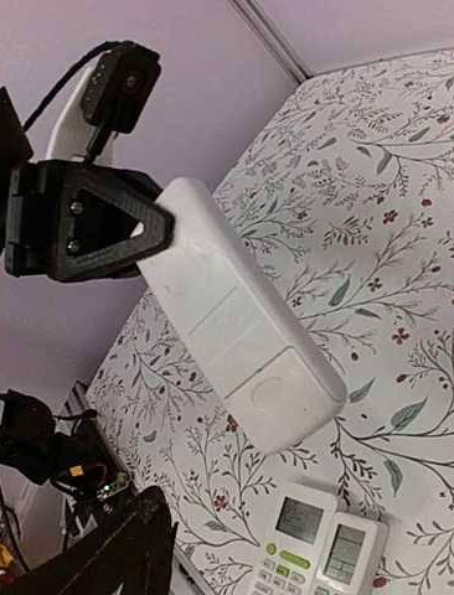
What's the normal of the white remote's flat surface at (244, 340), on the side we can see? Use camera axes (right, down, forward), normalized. [-0.58, 0.08, -0.81]
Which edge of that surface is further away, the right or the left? Left.
